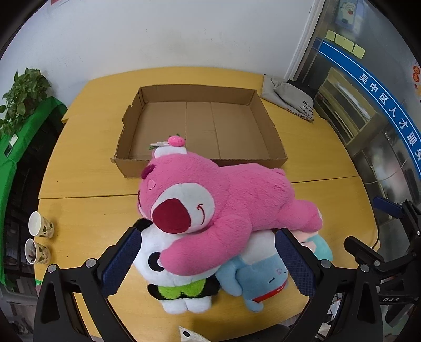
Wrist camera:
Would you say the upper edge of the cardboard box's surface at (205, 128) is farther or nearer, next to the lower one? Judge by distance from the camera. farther
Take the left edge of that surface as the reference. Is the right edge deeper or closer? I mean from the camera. deeper
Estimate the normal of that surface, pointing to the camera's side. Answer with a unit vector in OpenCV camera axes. [0.15, -0.51, -0.85]
